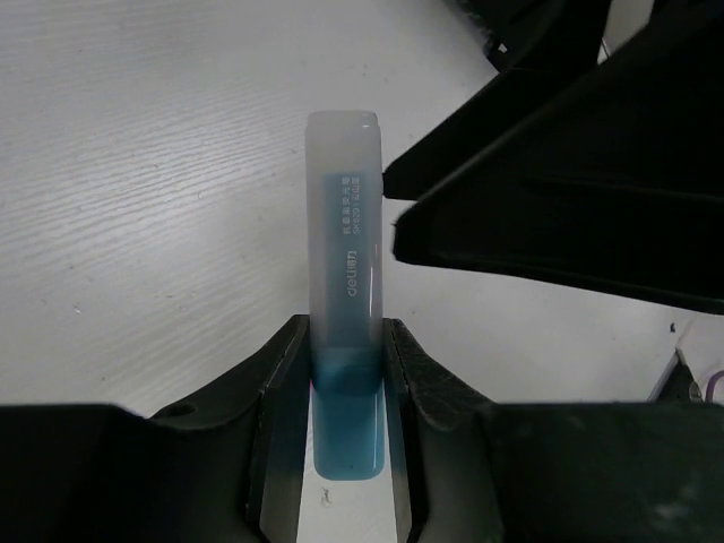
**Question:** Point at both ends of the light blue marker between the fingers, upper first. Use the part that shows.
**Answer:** x=342, y=111 and x=349, y=479

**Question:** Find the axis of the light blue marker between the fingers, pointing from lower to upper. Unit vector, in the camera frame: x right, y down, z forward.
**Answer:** [-0.02, -1.00, -0.08]

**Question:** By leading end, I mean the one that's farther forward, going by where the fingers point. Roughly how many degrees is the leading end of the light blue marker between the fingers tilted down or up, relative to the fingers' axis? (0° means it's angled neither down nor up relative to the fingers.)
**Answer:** Up by 44°

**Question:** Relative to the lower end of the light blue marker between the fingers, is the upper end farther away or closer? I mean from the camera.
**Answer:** Closer

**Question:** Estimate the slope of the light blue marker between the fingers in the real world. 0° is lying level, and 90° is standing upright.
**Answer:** 12°

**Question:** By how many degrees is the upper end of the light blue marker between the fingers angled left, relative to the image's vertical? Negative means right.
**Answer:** 1

